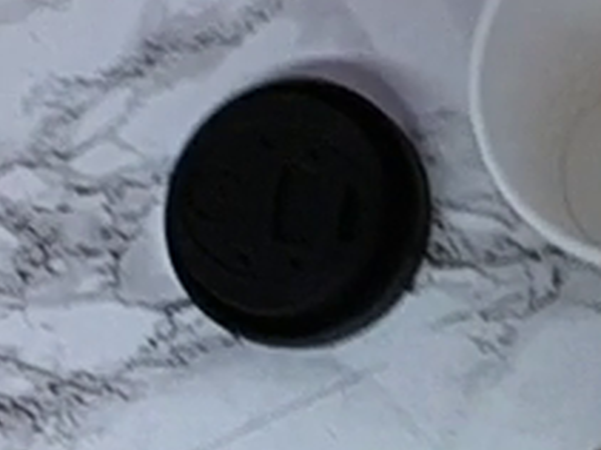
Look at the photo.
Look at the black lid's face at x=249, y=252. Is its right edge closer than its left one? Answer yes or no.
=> yes
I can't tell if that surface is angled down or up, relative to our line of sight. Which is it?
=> up
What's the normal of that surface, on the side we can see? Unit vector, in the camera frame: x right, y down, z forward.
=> [-0.33, -0.17, -0.93]
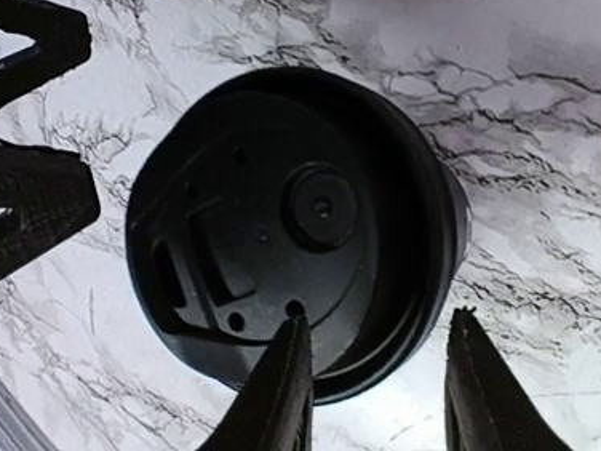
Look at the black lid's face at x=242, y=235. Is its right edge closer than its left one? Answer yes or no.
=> yes
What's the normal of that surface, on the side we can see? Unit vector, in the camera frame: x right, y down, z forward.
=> [-0.49, 0.05, -0.87]
